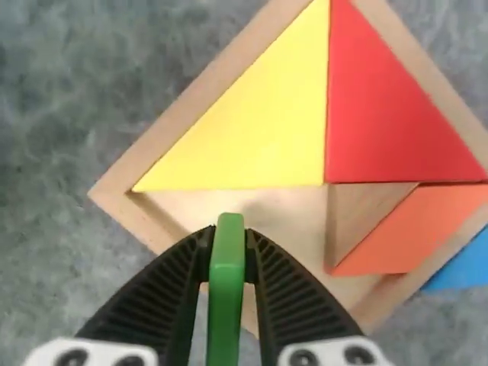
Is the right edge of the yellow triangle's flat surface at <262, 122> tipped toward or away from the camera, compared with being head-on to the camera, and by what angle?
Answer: 8° away from the camera
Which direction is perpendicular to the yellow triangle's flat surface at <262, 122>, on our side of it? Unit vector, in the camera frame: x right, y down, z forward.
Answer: (0.08, 0.17, -0.98)
